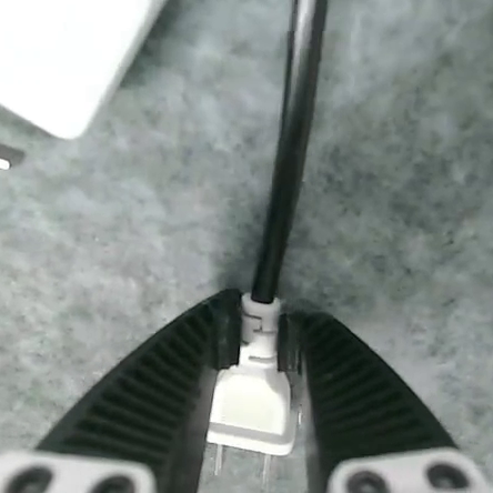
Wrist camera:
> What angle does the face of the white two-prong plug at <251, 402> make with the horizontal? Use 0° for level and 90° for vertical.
7 degrees.
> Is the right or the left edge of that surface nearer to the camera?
The right edge.
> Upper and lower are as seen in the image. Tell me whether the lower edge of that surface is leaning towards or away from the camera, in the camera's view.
Away from the camera.
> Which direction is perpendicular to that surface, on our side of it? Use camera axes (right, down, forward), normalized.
(-0.18, 0.44, -0.88)
